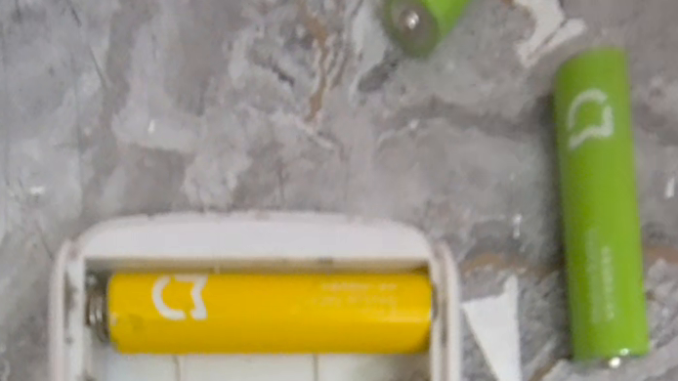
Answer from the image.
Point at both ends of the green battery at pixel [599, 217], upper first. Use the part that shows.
[591, 49] and [606, 366]

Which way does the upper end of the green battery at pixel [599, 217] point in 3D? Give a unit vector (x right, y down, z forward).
x=-0.09, y=-0.93, z=0.35

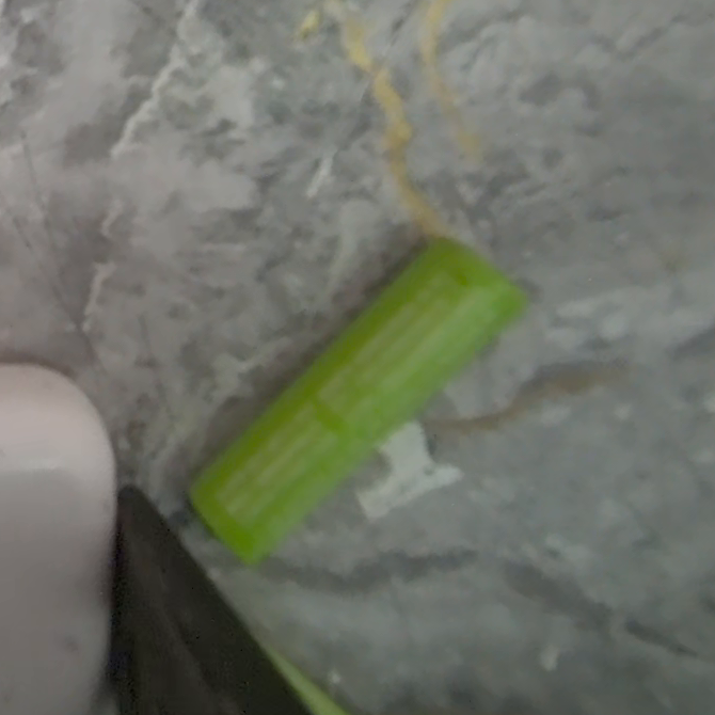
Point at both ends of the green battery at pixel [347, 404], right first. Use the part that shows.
[490, 263] and [214, 534]

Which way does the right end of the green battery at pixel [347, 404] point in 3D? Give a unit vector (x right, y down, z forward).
x=0.69, y=-0.73, z=-0.01

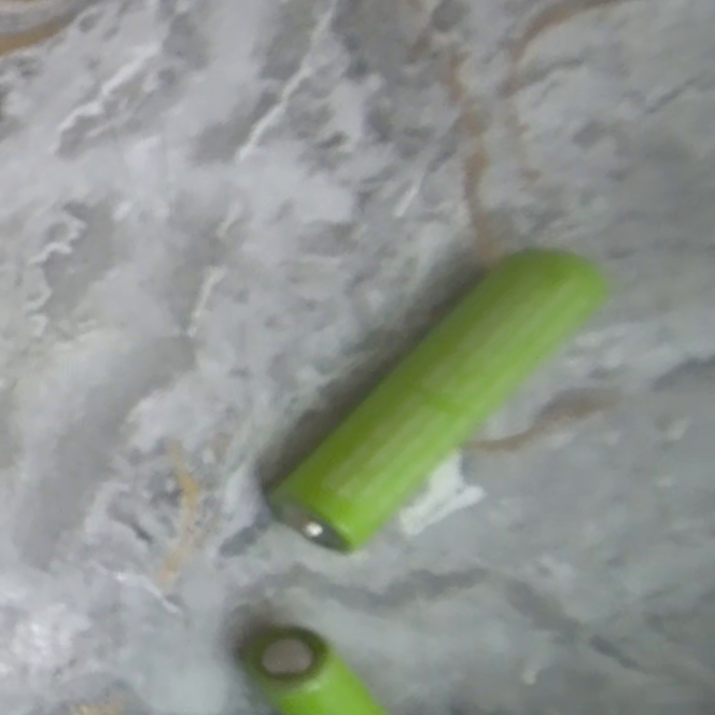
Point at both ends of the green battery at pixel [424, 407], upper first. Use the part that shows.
[564, 252] and [308, 538]

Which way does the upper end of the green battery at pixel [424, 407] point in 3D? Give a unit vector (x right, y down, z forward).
x=0.49, y=-0.72, z=0.48

